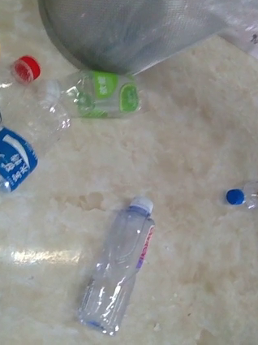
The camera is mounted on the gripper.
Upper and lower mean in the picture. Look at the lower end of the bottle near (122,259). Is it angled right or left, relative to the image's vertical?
left
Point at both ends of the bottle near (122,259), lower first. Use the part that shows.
(94,328) and (146,198)
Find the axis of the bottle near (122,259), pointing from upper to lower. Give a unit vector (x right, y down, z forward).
x=-0.38, y=0.87, z=-0.32
